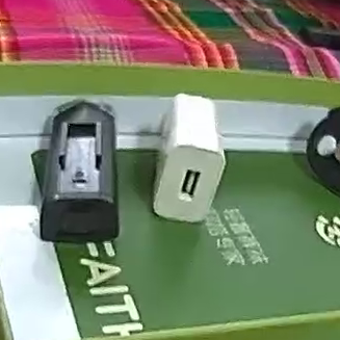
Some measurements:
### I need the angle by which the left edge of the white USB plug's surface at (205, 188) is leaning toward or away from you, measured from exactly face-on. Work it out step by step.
Normal (right, down, forward): x=0.05, y=0.53, z=-0.85
Result: 6° toward.

